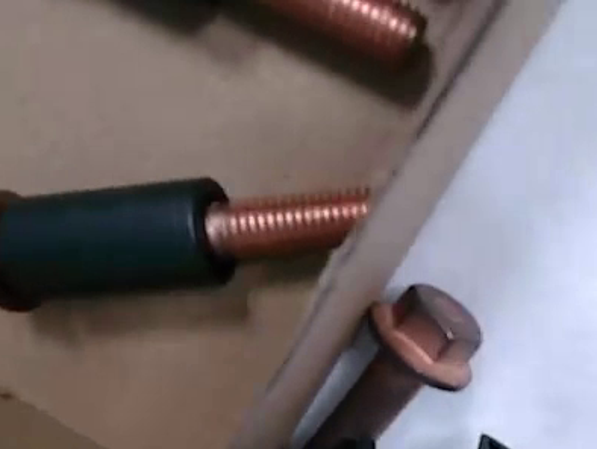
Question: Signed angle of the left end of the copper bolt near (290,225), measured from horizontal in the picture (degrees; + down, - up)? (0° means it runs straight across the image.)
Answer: 10

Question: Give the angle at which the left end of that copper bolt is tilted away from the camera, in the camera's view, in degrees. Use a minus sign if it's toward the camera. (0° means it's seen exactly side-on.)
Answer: 5

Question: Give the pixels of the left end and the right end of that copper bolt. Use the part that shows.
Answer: (207,240) and (370,211)

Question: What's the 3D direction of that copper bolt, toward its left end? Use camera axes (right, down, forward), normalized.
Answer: x=-0.98, y=0.19, z=0.07

